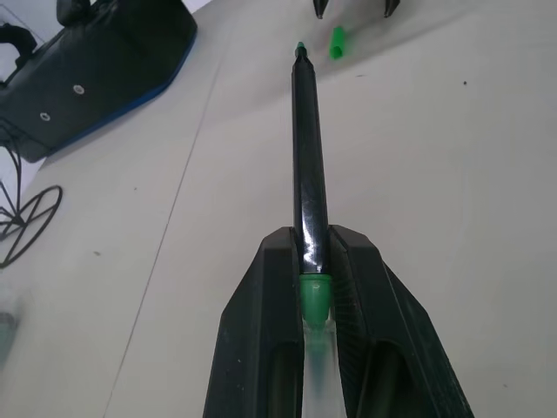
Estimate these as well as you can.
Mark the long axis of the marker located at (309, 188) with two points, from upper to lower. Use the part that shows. (301, 42) and (317, 328)
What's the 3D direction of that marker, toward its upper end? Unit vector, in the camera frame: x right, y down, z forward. [0.00, -0.85, 0.52]
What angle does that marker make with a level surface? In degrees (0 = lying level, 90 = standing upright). 7°.
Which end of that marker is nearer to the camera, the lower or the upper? Lower.
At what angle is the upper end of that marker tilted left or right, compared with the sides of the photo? Left by 3°.
